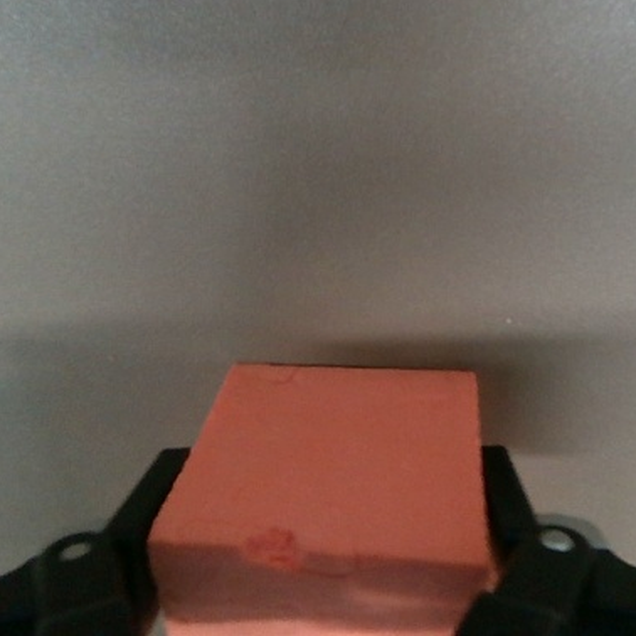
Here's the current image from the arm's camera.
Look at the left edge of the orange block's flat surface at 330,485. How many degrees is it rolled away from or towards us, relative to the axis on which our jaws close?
Towards by 1°.

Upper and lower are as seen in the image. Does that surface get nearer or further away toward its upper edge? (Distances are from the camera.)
Further away.

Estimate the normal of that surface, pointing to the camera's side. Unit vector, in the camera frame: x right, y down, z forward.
[-0.04, -0.84, -0.53]

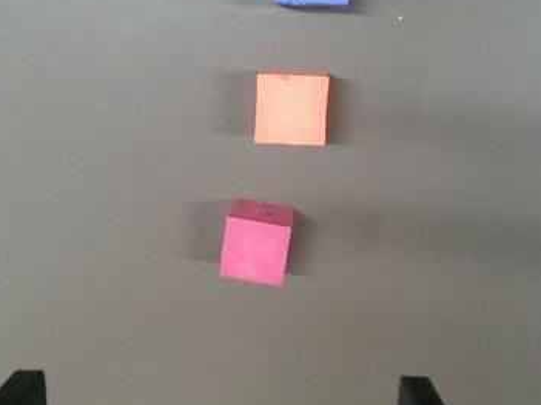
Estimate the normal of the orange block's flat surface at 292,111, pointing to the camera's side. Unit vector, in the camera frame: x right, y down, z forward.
[-0.07, 0.28, -0.96]

